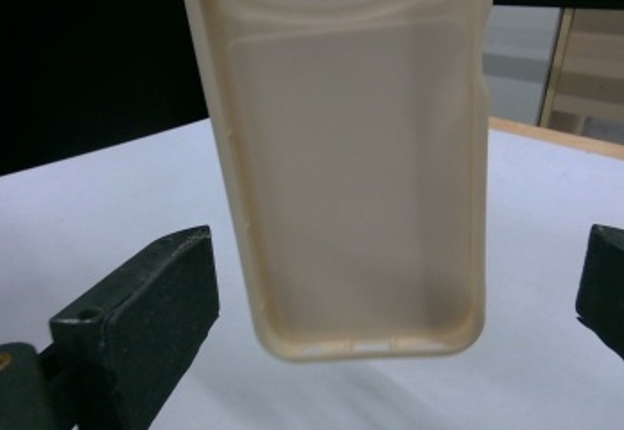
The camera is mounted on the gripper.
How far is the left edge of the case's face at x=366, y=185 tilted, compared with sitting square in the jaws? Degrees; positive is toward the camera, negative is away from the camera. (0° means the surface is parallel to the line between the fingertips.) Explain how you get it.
Normal (right, down, forward): x=-0.19, y=0.30, z=-0.93
Line between the fingertips: x=0.99, y=0.01, z=-0.12
Result: -4
